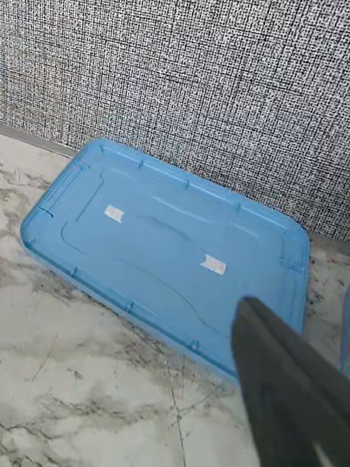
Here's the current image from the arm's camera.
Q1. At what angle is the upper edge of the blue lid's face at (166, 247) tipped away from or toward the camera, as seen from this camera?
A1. 38 degrees away

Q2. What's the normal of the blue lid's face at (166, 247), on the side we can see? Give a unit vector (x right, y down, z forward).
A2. (0.21, -0.63, -0.75)

